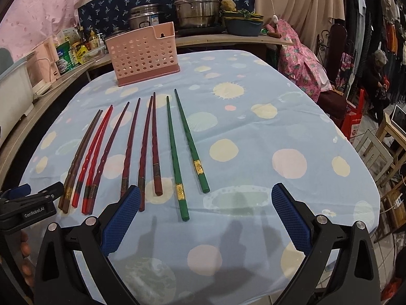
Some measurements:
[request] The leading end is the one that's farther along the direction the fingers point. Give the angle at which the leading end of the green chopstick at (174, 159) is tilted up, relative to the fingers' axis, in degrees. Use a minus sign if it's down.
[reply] 27
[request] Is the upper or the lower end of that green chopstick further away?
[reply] Upper.
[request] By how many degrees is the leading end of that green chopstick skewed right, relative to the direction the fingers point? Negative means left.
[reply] -16
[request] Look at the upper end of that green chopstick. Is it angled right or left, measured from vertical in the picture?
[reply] Left.
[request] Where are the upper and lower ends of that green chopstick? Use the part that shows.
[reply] (167, 96) and (186, 221)
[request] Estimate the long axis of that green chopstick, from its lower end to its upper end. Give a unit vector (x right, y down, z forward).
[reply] (-0.23, -0.70, 0.68)
